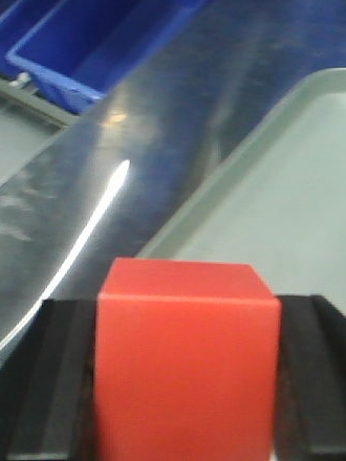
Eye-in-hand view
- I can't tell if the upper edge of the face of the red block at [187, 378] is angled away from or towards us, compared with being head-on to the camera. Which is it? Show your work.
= Normal (right, down, forward): [0.10, 0.22, -0.97]
Result: towards
